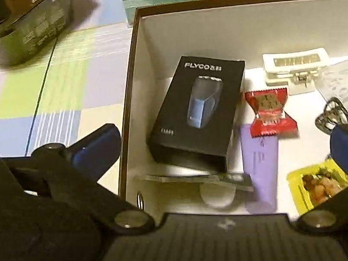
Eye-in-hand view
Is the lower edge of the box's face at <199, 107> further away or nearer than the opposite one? nearer
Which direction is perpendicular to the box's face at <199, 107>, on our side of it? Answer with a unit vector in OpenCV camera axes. (-0.11, -0.53, -0.84)
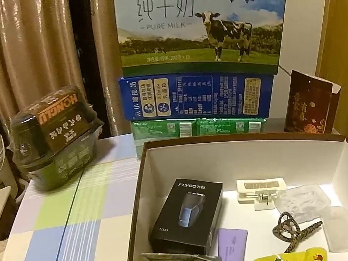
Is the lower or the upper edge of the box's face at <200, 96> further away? lower
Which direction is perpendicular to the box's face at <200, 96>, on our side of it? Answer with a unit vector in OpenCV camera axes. (-0.12, 0.49, -0.86)
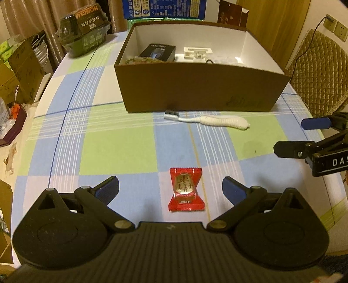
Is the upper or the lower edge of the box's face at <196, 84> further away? lower
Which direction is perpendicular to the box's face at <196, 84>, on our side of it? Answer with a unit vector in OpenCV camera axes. (0.04, 0.86, -0.50)
